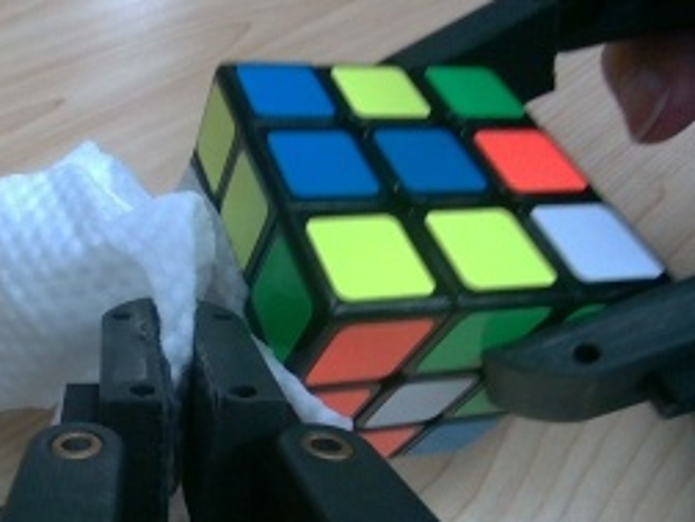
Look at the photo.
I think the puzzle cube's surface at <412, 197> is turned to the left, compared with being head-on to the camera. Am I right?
Nope.
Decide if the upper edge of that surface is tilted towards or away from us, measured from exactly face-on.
Away.
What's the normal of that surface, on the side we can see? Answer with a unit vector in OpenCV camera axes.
[0.39, -0.64, -0.66]
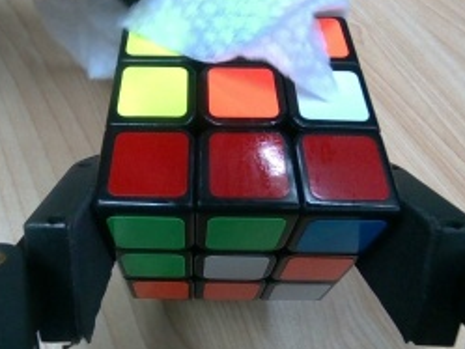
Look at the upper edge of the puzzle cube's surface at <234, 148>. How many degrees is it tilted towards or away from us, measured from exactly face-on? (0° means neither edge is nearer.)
Away by 34 degrees.
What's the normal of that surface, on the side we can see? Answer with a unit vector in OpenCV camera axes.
[0.11, -0.49, -0.86]
